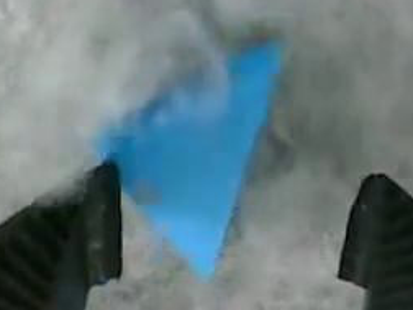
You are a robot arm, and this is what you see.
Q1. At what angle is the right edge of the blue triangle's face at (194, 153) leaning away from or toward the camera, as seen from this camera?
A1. Toward by 7 deg

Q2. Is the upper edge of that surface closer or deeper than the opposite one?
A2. Closer

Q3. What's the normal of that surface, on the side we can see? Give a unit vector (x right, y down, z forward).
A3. (-0.08, 0.62, -0.78)

